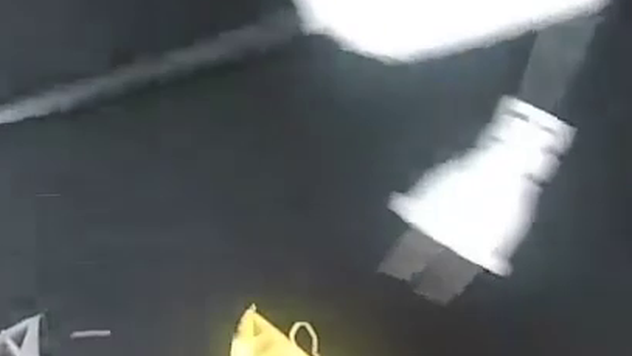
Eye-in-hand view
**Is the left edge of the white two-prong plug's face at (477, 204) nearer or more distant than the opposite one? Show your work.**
Normal (right, down, forward): (0.24, 0.14, -0.96)
Result: nearer

